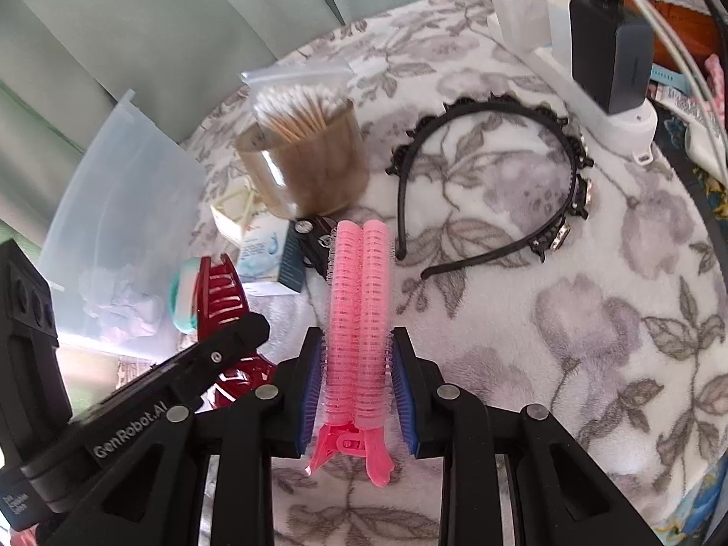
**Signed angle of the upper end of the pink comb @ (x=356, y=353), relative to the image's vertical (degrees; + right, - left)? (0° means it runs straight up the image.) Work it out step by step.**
Ends: upper (x=363, y=219); lower (x=348, y=485)
Result: 3

